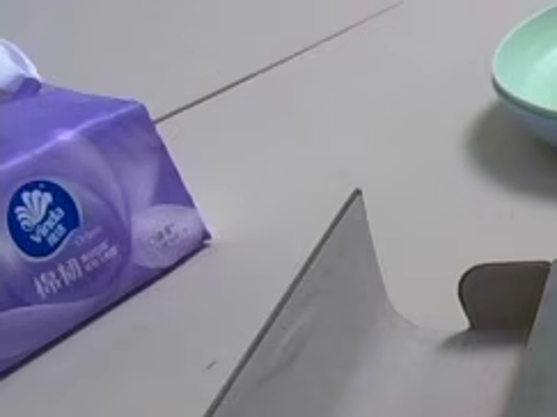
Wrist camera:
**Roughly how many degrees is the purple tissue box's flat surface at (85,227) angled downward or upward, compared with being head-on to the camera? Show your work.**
Normal (right, down, forward): x=0.70, y=0.06, z=-0.72
Result: down by 4 deg

